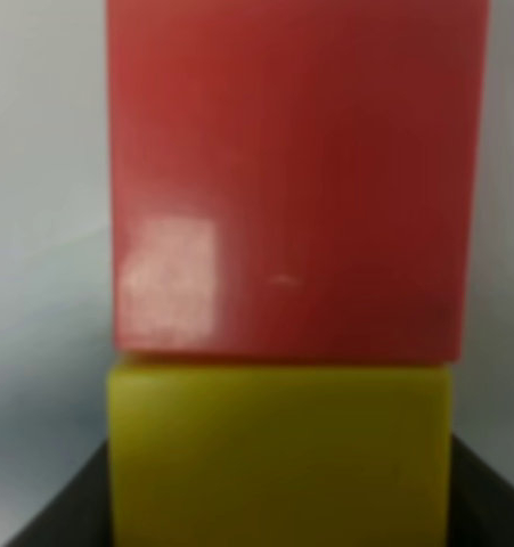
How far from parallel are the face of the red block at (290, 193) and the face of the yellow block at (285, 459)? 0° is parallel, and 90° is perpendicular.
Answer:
1°
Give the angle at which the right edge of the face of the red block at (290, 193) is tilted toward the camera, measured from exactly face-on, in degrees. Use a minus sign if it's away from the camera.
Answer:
-2
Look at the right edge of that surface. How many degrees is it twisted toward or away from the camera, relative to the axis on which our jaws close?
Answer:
2° toward
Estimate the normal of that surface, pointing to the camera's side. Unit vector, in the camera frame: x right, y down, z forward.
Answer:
(-0.01, 0.15, -0.99)
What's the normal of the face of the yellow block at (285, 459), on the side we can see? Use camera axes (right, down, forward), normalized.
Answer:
(0.00, 0.13, -0.99)
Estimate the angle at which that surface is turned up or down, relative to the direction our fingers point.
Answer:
14° up
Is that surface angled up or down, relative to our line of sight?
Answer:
down
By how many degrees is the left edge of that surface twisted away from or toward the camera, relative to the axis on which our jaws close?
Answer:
2° away
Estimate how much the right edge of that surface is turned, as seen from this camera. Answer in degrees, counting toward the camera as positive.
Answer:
-2
